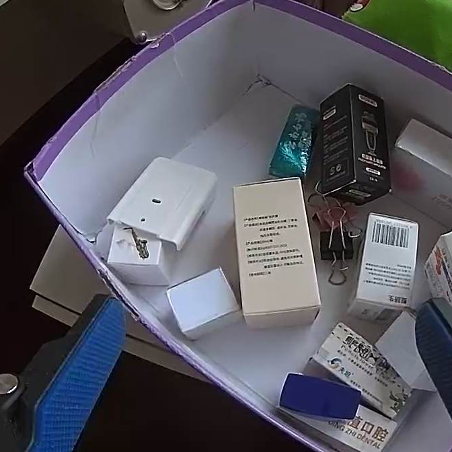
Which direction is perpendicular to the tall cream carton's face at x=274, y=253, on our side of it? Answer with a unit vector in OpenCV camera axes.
(-0.12, -0.41, -0.90)
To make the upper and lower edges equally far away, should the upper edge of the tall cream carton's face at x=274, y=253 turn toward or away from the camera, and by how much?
turn it toward the camera by 20°
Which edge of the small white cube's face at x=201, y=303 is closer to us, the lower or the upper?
lower
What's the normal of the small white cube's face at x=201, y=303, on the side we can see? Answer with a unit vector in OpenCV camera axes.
(-0.09, -0.41, -0.91)
